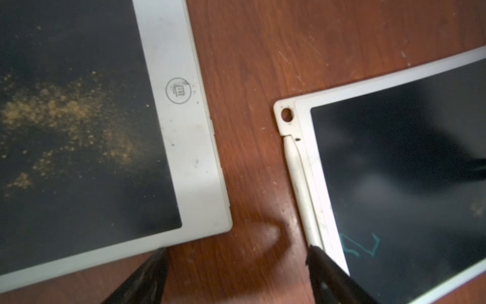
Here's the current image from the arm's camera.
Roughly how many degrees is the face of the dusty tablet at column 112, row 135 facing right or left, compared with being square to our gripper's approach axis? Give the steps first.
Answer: Normal (right, down, forward): x=0.15, y=-0.02, z=-0.99
Fingers: x=-0.02, y=-0.43, z=0.90
Result: Right by 8 degrees
